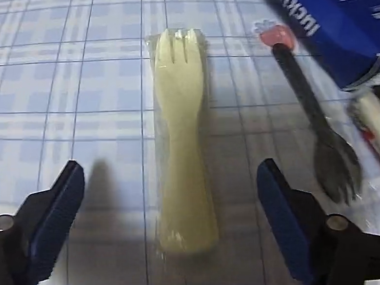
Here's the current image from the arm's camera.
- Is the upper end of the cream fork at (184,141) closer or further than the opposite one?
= Further.
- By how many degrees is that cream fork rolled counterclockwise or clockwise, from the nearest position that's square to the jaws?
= Counterclockwise by 3°.
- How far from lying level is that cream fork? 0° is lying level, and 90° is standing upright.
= 7°.
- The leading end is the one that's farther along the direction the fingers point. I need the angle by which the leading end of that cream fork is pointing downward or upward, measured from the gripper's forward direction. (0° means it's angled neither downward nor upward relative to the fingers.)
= Upward by 47°.
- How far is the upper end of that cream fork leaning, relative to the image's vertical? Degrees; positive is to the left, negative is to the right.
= 3
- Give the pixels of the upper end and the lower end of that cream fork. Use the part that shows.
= (176,29) and (190,253)
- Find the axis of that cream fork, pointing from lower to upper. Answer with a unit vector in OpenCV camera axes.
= (-0.07, -0.96, 0.28)
